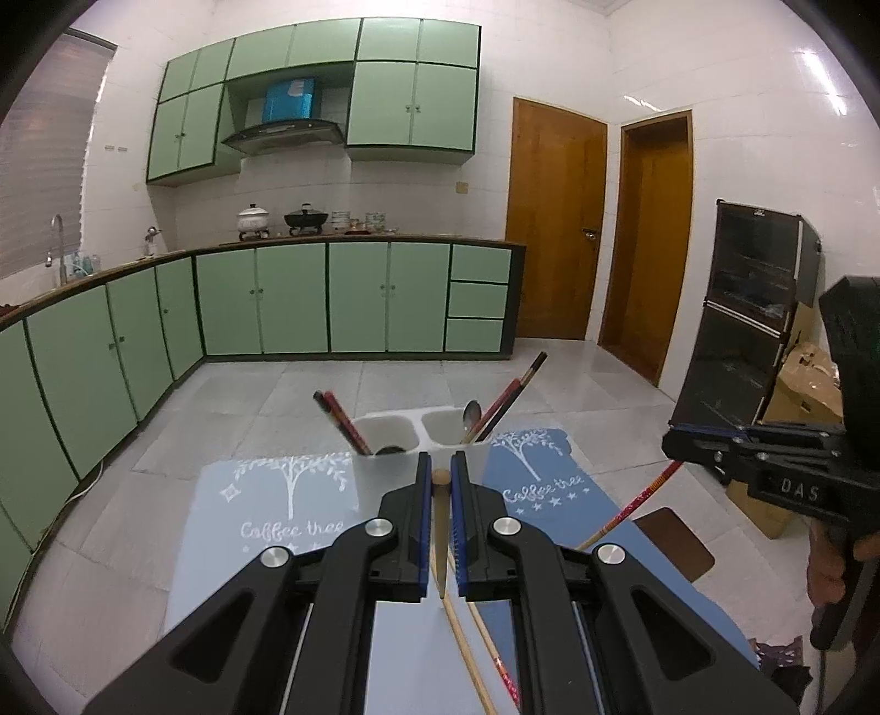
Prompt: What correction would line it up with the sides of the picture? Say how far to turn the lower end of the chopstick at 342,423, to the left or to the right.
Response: turn it 36 degrees left

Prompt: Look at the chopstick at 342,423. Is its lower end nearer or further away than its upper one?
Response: further away

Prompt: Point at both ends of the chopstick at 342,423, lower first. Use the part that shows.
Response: 368,457 and 318,389

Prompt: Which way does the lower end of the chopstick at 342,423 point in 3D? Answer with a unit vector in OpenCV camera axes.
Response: x=0.16, y=0.67, z=0.73

